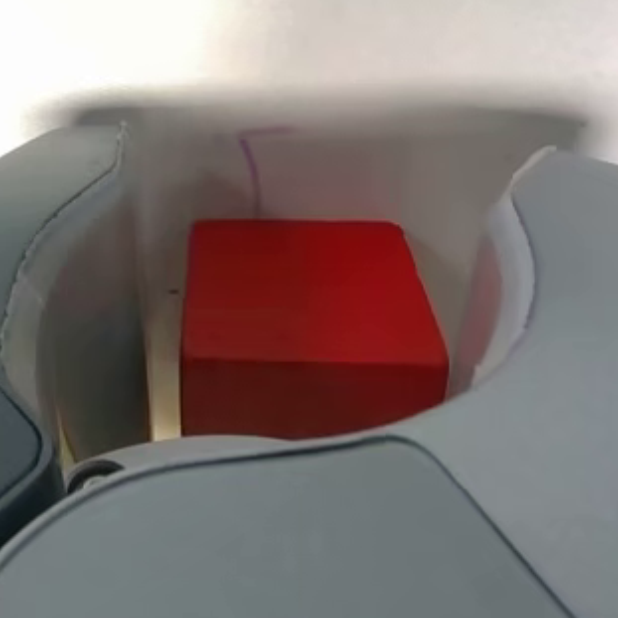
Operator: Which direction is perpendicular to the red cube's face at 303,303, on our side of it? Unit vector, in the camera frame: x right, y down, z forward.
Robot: (0.07, -0.83, -0.56)
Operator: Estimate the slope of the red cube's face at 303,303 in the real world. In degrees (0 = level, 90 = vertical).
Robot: 87°
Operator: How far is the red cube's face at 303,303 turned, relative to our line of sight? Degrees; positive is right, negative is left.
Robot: 6
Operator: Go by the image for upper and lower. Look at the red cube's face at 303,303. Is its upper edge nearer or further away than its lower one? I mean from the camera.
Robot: further away
